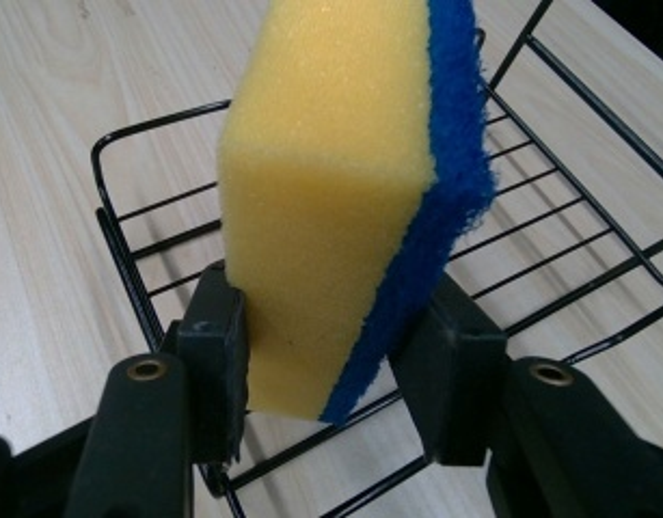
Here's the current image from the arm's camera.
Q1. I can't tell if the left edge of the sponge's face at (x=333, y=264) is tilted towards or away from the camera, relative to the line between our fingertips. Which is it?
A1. away from the camera

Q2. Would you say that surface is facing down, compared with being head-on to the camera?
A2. yes

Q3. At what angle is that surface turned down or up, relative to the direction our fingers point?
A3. down by 31°

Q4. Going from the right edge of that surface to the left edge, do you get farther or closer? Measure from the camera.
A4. farther

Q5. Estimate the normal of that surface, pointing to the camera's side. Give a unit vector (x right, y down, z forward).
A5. (-0.12, 0.74, -0.67)

